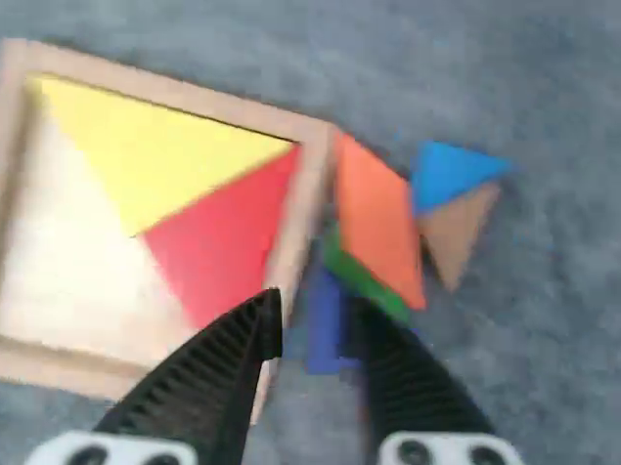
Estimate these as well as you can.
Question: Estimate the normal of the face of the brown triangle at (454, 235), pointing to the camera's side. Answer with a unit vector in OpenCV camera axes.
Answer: x=0.03, y=0.09, z=-1.00

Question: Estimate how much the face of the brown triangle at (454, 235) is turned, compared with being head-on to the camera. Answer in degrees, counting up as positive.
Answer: -6

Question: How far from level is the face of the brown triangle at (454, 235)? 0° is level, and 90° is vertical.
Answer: 1 degree

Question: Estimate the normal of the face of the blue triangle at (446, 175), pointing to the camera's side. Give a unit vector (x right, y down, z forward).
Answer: x=0.06, y=0.10, z=-0.99

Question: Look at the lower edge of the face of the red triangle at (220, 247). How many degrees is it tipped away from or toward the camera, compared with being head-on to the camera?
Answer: away from the camera by 7 degrees

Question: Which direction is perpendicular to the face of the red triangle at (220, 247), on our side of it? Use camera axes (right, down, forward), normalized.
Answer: x=0.04, y=0.09, z=-0.99

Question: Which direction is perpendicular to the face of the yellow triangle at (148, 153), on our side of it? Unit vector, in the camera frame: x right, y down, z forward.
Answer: x=0.04, y=0.09, z=-1.00

